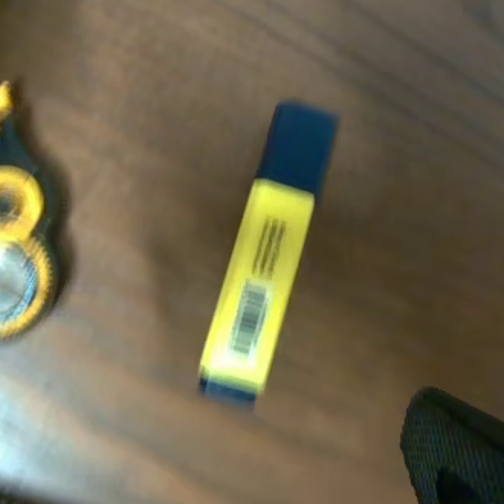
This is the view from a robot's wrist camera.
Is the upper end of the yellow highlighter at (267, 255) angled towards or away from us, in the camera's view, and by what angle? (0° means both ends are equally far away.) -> 7° away
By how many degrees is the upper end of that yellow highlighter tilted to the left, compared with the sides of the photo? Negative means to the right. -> -16
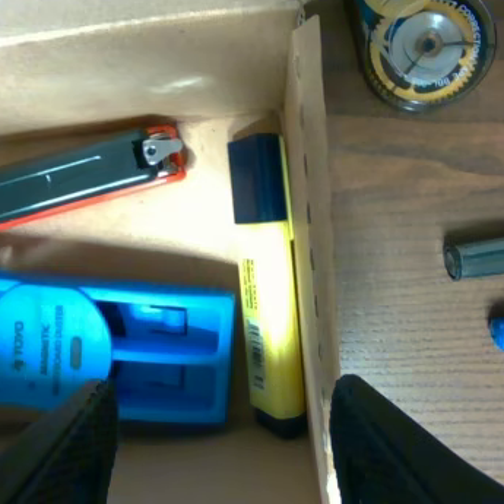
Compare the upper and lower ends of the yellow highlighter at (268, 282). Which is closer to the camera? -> upper
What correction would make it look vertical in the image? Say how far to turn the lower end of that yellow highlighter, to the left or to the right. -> turn it 5° left
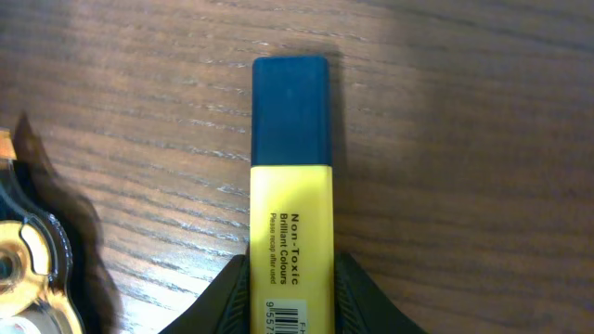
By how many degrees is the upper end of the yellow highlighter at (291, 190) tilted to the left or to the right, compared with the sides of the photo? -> 0°
